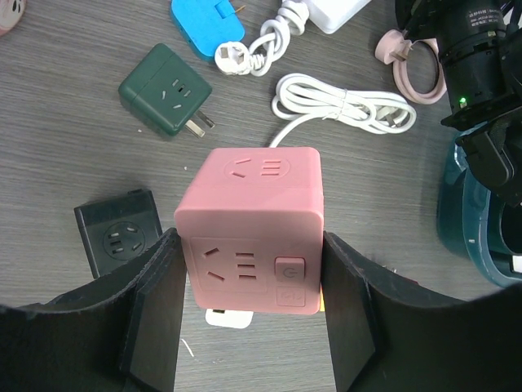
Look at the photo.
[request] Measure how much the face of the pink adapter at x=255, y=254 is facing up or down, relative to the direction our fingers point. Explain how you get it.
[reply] Normal (right, down, forward): [-0.14, 0.46, -0.88]
Fingers: [-0.01, -0.77, 0.64]
Result: Up by 22°.
